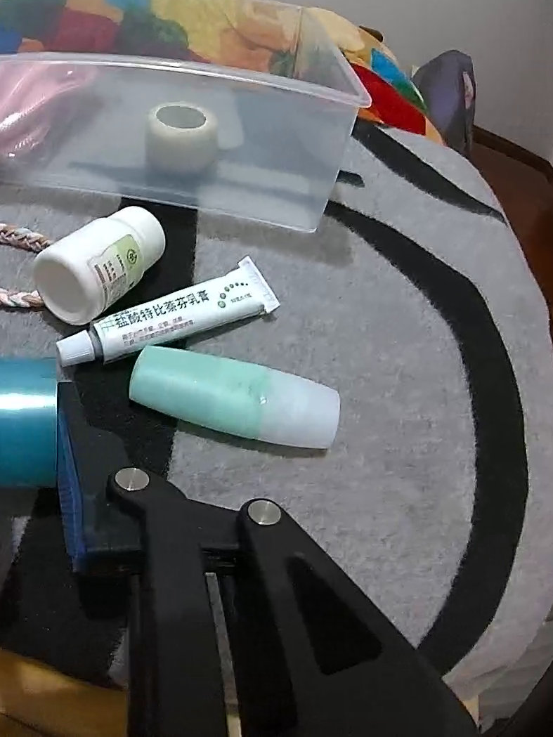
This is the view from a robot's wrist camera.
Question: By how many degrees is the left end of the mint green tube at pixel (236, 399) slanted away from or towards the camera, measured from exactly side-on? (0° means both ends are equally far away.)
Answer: towards the camera by 7 deg

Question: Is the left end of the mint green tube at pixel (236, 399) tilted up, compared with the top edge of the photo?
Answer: yes

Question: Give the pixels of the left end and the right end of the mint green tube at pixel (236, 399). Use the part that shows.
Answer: (132, 371) and (337, 424)

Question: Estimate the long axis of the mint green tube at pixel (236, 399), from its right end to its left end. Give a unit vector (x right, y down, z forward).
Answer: x=-0.95, y=-0.24, z=-0.19

